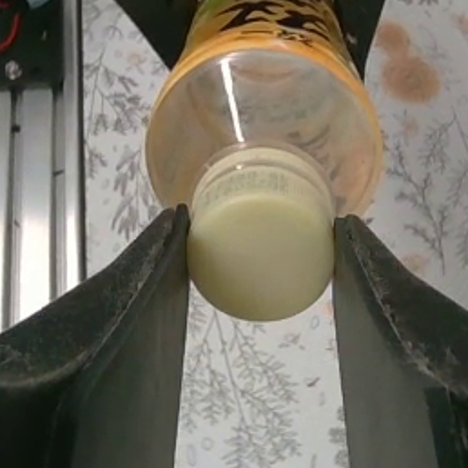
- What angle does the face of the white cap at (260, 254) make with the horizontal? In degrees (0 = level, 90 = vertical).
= 52 degrees.
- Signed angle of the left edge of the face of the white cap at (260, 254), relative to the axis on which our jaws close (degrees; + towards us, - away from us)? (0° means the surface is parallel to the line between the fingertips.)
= 3
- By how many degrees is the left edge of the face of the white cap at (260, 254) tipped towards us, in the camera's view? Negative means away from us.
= 3
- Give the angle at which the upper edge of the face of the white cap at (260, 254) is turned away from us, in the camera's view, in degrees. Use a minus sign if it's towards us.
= -32
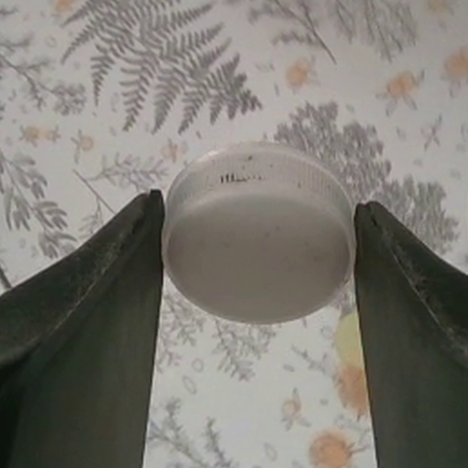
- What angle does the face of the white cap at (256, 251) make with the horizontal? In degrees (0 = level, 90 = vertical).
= 54 degrees.
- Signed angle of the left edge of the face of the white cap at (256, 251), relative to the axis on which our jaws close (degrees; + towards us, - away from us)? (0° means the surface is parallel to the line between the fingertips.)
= 1
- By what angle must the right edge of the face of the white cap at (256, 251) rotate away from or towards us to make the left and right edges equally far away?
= 0 degrees.
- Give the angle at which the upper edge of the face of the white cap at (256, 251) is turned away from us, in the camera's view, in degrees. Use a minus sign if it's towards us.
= -43
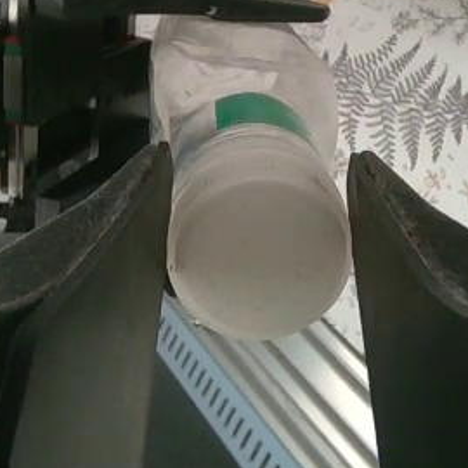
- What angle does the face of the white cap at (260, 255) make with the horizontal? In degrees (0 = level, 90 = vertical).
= 53 degrees.
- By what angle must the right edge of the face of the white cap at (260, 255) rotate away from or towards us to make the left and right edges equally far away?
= Turn it towards us by 3 degrees.
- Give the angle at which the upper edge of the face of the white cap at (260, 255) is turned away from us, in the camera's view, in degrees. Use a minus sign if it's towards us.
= -27
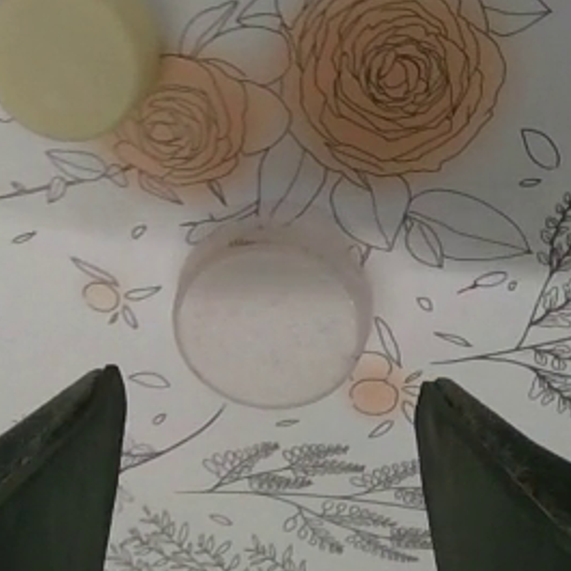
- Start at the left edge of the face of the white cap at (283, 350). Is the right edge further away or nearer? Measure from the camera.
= Nearer.
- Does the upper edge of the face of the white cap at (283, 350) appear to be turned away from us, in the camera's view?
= No.
